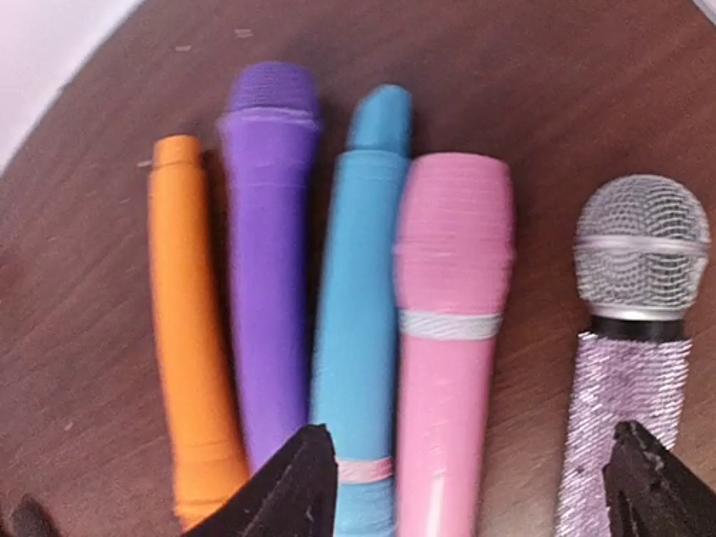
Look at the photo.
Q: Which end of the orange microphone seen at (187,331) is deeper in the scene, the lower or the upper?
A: upper
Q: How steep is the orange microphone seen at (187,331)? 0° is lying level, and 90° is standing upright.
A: 5°
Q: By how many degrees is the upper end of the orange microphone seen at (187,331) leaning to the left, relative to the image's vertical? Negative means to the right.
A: 6
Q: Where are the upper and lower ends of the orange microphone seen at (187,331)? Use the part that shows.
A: (180,136) and (222,524)
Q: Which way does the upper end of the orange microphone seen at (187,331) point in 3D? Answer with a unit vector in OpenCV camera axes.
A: (-0.17, -0.95, 0.25)
